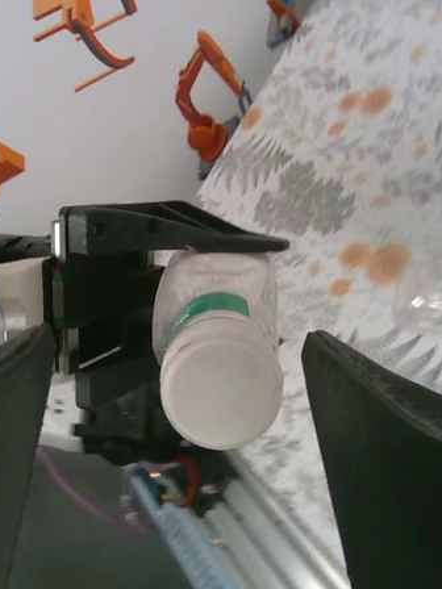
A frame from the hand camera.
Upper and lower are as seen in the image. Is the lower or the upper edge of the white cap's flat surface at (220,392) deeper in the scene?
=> lower
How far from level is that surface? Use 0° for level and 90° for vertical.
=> 56°
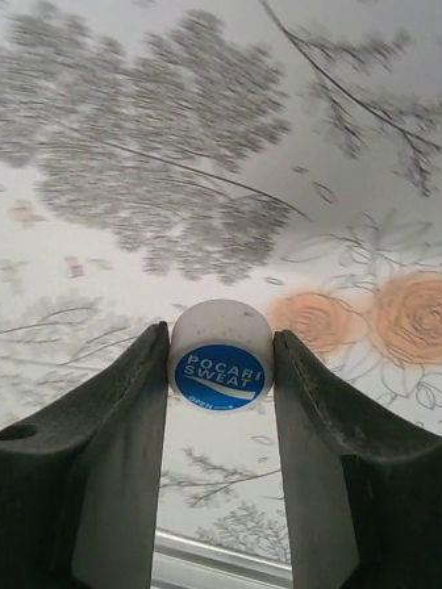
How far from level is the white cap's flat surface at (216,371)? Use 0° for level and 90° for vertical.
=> 10°
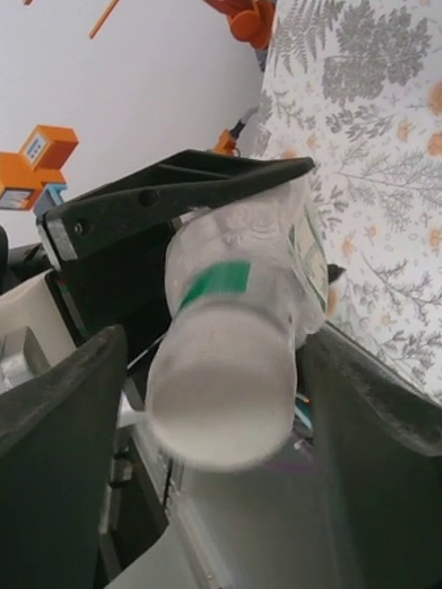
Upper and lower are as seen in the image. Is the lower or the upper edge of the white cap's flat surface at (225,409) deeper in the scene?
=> lower
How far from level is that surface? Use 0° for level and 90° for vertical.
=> 56°
